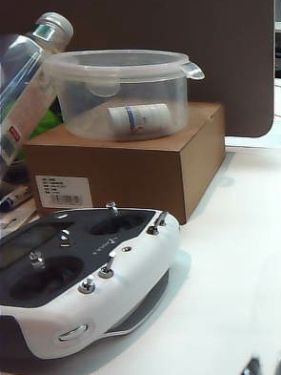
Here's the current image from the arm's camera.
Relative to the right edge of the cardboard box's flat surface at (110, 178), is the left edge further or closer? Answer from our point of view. Further.
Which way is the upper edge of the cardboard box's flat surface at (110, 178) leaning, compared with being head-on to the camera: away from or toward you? Toward me.
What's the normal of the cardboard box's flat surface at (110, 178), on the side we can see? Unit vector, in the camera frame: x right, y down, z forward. x=-0.34, y=0.40, z=-0.85
